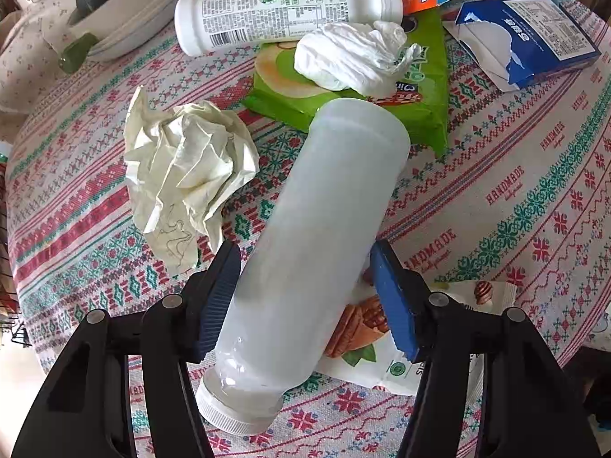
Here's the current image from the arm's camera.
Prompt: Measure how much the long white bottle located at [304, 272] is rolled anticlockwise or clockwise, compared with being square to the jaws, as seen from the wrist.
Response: clockwise by 25 degrees

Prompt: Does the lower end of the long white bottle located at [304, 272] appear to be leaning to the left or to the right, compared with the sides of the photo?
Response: left

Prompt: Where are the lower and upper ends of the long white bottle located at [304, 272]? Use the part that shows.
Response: [226, 431] and [373, 104]

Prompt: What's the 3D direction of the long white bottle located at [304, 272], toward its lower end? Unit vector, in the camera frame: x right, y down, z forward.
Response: x=-0.40, y=0.92, z=0.00

